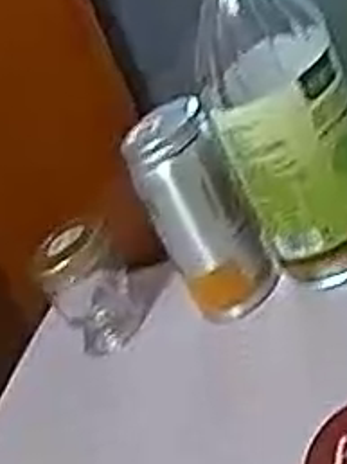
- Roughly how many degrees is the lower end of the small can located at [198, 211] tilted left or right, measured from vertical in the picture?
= right by 27°
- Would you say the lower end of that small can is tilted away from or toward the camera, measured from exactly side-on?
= away
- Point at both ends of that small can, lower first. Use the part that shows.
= [250, 309] and [150, 111]
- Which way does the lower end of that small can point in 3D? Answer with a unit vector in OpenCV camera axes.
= (0.49, 0.80, 0.34)
